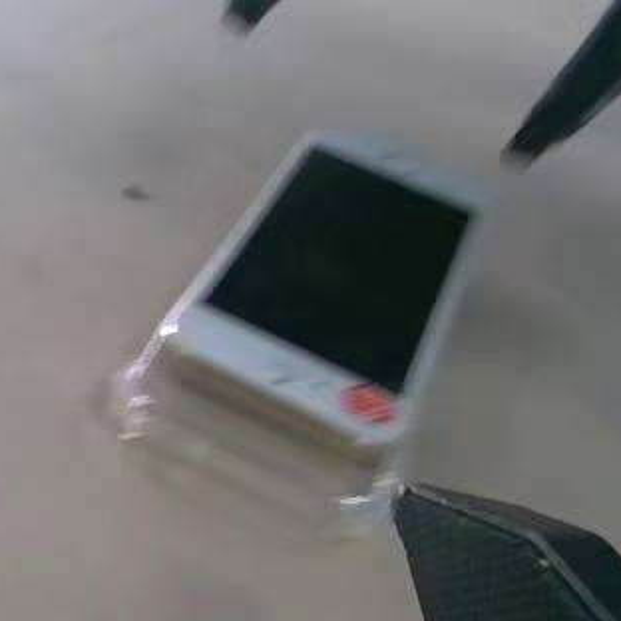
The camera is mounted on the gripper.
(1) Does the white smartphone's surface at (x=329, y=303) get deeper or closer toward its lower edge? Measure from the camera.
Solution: Closer
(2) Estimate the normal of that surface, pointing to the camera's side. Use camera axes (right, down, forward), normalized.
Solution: [0.34, -0.73, -0.59]
